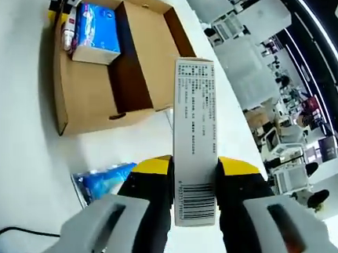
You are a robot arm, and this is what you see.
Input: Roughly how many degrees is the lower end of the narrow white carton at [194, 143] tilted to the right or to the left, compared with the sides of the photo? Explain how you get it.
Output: Ends: lower [194, 226]; upper [193, 58]
Result: 0 deg
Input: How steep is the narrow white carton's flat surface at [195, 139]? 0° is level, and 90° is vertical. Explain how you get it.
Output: Normal (right, down, forward): x=0.01, y=0.01, z=-1.00
Up: x=0.68, y=-0.30, z=-0.67
Result: 48 deg
